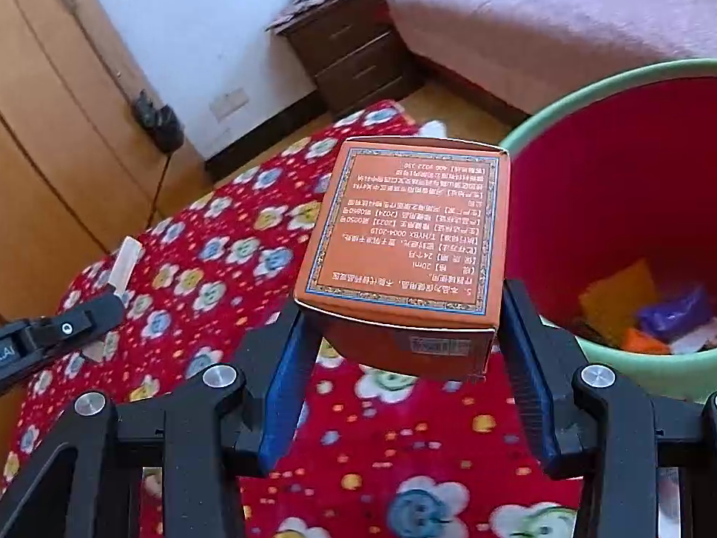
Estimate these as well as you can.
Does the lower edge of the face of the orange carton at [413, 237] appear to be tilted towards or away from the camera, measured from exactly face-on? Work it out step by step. Normal (right, down, forward): [-0.22, -0.37, -0.90]
Result: Towards
